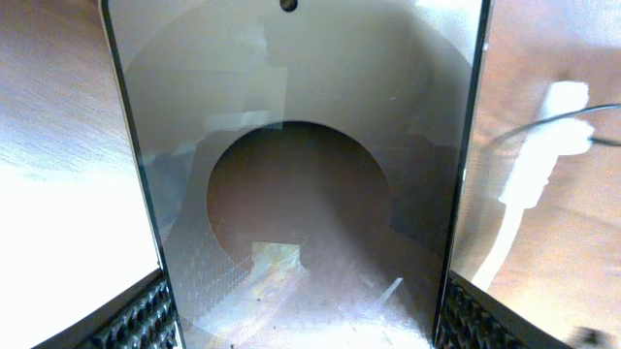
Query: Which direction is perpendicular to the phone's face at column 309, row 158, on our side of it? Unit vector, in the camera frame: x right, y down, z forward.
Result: (-0.03, 0.33, -0.95)
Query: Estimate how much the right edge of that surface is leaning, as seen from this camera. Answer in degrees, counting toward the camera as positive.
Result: 2
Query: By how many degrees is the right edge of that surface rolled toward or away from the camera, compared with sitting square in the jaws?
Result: toward the camera by 1 deg
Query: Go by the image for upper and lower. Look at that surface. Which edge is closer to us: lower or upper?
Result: the upper edge
